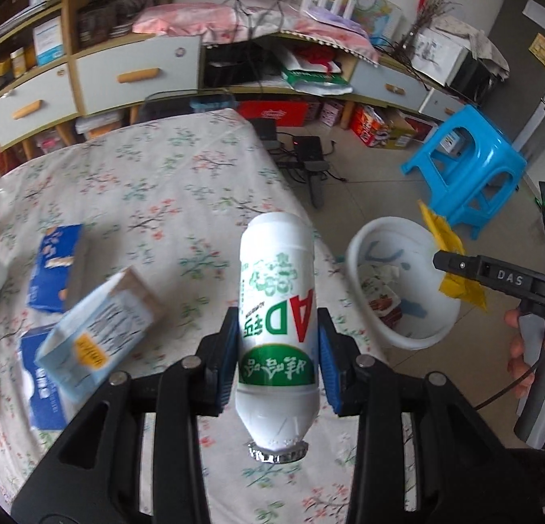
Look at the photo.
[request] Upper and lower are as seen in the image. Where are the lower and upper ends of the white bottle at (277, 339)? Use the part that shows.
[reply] (278, 463) and (275, 212)
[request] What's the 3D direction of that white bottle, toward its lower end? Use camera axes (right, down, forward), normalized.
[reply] [0.00, 0.92, -0.38]
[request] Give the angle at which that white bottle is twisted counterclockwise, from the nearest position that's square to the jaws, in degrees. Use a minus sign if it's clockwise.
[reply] 1
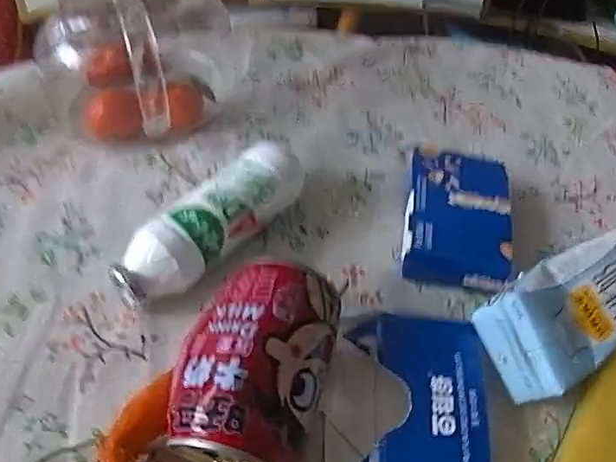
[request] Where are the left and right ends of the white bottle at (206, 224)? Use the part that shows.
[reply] (122, 297) and (294, 155)
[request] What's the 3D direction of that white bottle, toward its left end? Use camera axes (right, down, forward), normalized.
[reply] [-0.65, 0.58, -0.48]
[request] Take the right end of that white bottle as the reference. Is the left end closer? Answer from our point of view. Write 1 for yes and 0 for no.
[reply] 1
